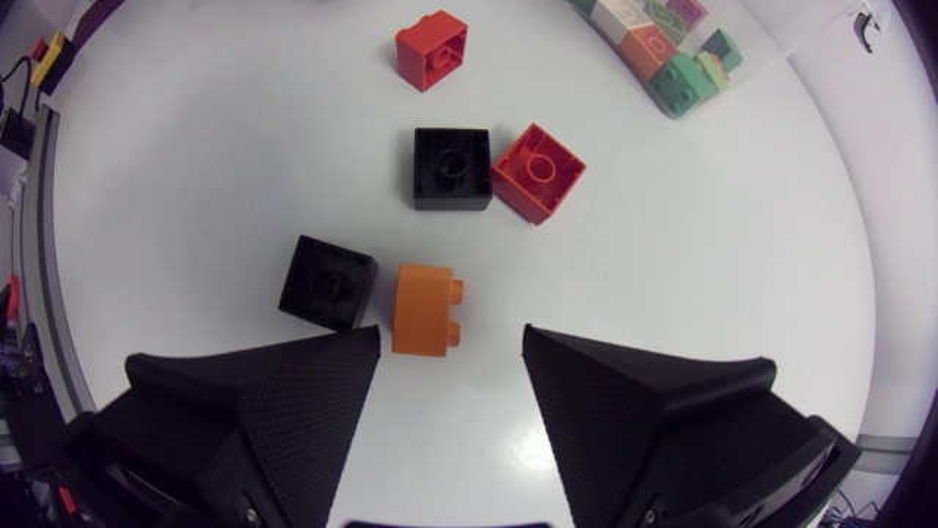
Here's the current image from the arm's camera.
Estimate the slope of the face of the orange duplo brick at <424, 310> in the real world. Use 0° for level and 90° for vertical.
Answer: 2°
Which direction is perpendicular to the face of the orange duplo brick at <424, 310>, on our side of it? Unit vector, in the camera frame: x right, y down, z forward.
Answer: [0.11, -0.11, -0.99]
